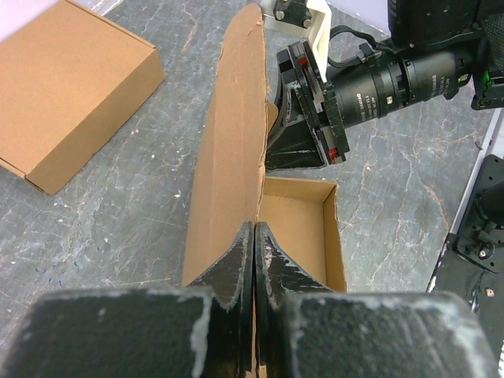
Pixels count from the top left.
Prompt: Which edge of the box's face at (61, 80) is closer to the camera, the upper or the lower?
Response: Lower

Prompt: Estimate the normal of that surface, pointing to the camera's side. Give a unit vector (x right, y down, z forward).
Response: (0.09, -0.37, -0.92)

